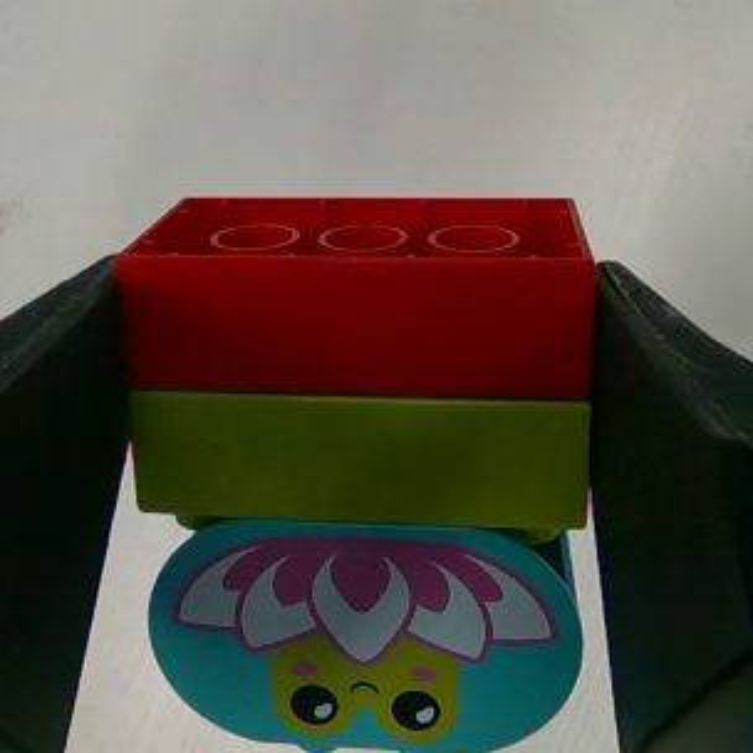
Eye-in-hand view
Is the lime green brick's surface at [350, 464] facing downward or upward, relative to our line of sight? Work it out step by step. Normal (right, down, forward): [-0.11, 0.41, -0.90]
Result: Down
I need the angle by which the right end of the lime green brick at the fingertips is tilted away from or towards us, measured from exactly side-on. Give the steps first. Ends: right [588, 471]; left [125, 453]
Axis, left to right (right, down, forward): [0.99, 0.03, -0.11]
Result: Towards by 7°
